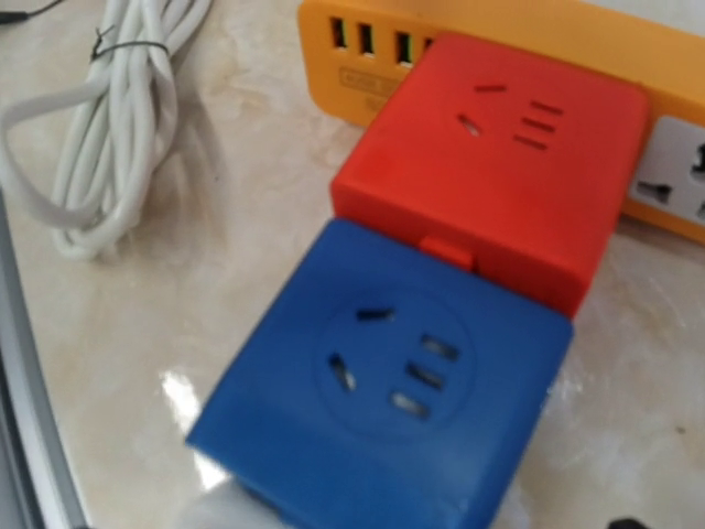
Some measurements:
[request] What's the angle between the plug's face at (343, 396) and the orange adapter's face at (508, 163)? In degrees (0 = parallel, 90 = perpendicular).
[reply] 2°
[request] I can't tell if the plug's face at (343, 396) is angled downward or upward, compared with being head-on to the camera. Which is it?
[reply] up
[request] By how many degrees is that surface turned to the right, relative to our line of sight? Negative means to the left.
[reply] -6
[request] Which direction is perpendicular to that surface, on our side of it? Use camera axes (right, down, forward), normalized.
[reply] x=-0.09, y=-0.50, z=-0.86
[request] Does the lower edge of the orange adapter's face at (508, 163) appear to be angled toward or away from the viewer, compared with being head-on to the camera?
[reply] toward
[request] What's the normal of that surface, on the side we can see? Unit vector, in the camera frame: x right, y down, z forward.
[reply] x=-0.09, y=-0.53, z=-0.84
